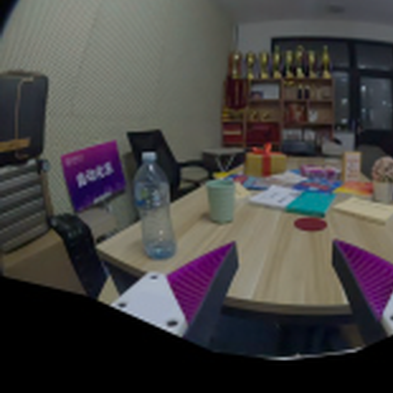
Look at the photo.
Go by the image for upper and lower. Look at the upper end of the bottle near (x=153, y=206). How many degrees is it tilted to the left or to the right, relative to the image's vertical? 7 degrees left.
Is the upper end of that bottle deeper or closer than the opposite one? Closer.
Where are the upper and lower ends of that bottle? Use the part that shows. (x=149, y=153) and (x=162, y=258)
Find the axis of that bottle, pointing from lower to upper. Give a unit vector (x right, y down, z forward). [-0.07, -0.98, -0.20]
